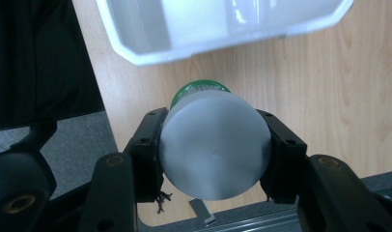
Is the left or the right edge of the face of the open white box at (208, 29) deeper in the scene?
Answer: Right.
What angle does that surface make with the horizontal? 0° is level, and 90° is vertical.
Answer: 0 degrees.
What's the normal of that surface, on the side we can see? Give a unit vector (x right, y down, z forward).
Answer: [0.15, 0.29, -0.95]
